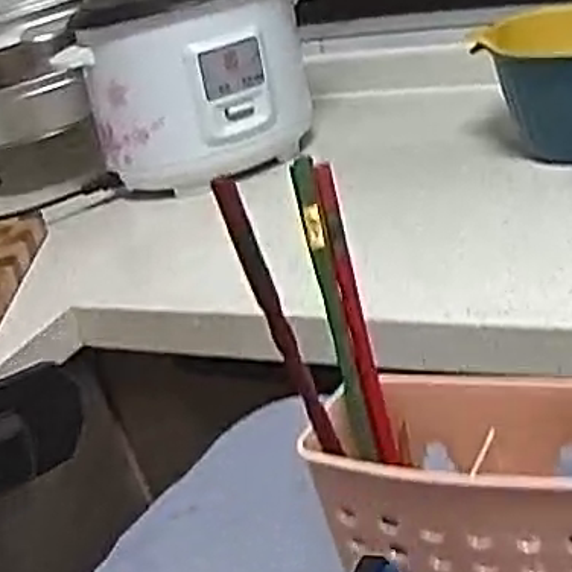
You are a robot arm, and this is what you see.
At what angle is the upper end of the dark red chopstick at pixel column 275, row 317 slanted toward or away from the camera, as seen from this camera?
18° toward
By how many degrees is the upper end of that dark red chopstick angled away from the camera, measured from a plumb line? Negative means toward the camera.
6
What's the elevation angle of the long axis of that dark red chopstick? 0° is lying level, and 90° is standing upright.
81°
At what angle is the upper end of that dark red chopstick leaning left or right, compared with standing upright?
7° left
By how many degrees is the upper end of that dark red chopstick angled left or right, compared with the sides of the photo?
23° left
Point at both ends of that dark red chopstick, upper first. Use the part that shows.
column 219, row 176 and column 336, row 456
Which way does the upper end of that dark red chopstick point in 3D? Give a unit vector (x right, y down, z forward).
x=-0.37, y=-0.89, z=-0.27
